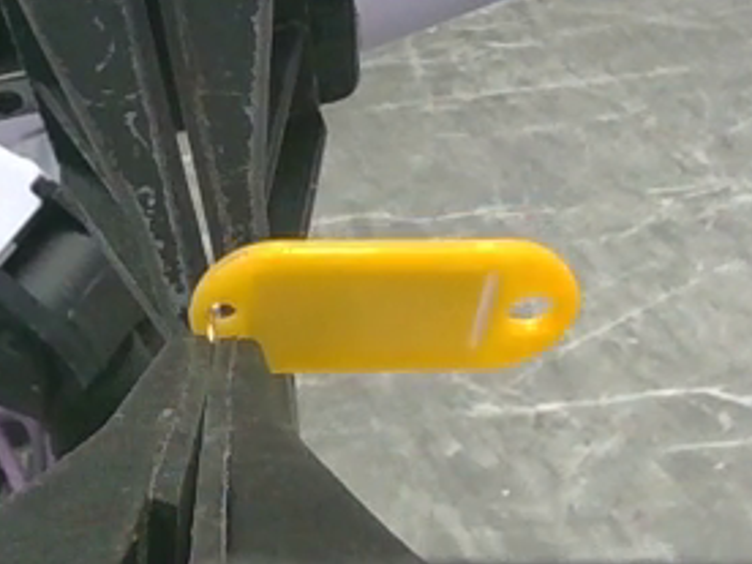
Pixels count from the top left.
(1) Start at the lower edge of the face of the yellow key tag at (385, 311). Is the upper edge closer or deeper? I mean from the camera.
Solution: Closer
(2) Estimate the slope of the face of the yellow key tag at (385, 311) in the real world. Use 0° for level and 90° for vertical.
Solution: 82°
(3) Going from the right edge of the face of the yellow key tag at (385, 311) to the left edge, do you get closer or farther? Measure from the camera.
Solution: Closer
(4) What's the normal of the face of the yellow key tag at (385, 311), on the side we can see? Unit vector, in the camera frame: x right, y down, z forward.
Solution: x=0.18, y=0.57, z=-0.80
